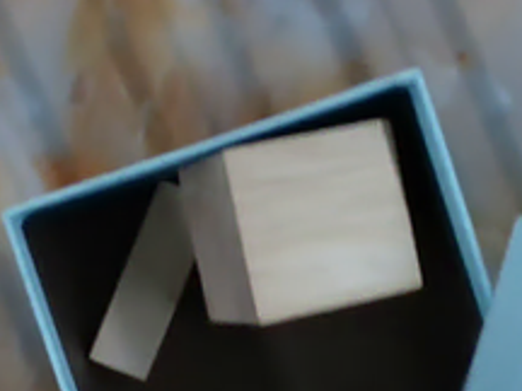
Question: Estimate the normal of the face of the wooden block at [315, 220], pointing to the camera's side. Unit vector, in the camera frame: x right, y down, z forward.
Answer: [0.30, -0.09, -0.95]

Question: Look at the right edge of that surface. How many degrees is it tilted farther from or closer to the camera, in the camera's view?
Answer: 20 degrees farther

